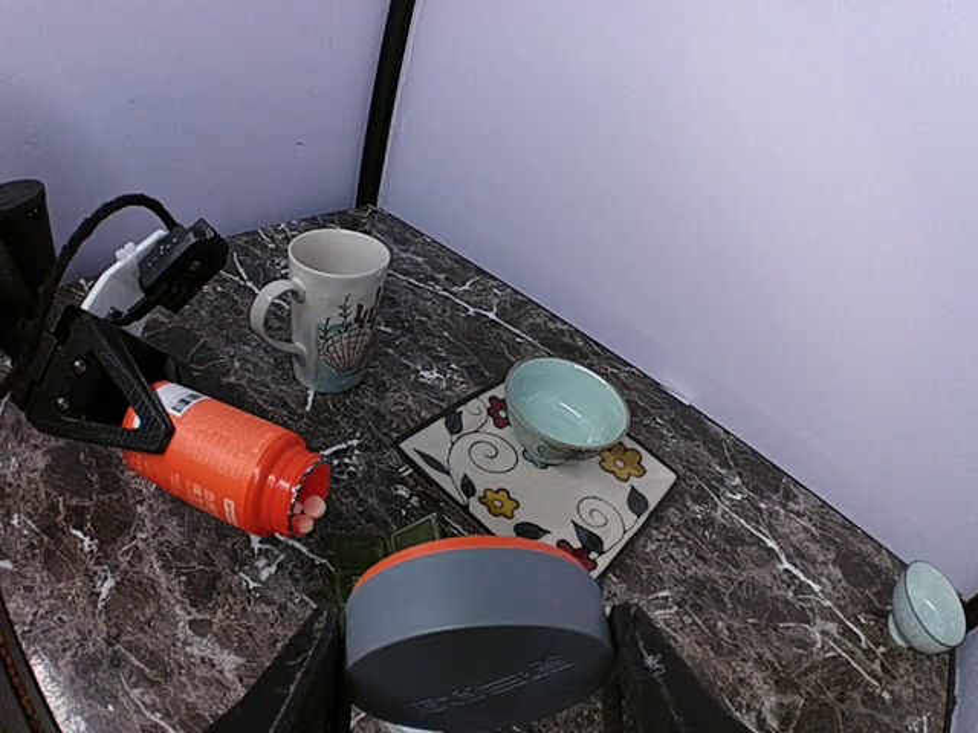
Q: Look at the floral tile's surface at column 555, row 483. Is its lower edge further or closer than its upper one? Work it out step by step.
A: Normal (right, down, forward): (0.23, -0.77, -0.59)
Result: Closer.
